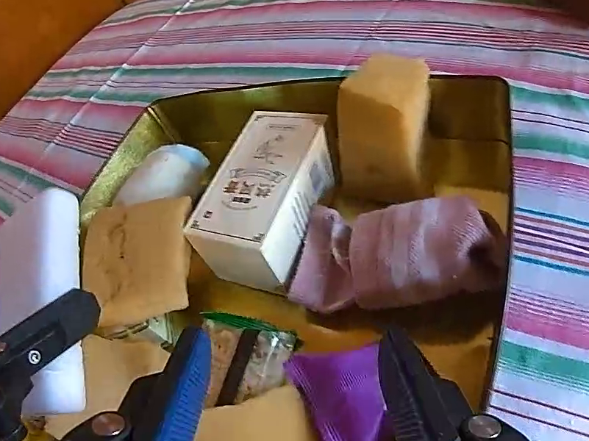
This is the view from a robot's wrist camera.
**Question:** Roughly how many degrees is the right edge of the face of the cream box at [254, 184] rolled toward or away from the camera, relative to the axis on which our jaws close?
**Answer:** Toward by 18 deg

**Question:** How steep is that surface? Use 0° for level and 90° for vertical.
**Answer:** 3 deg

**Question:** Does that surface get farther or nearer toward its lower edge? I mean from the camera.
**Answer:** Nearer

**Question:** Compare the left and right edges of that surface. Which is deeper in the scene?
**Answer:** Left

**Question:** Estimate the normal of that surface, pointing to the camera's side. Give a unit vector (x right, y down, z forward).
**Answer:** [-0.30, -0.57, -0.76]

